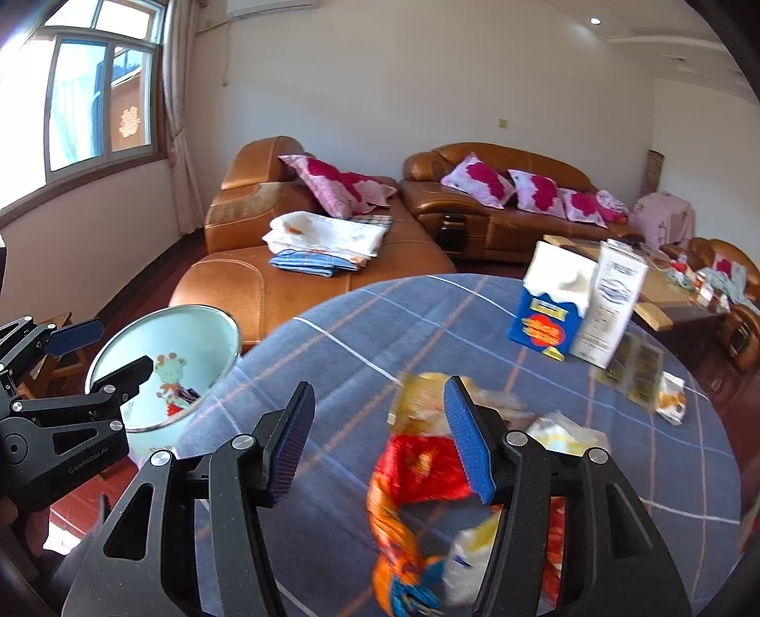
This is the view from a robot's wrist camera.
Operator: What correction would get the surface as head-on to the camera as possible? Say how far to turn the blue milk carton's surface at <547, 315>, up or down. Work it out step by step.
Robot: Normal (right, down, forward): [-0.58, 0.40, -0.71]
Result: Turn it 25° up
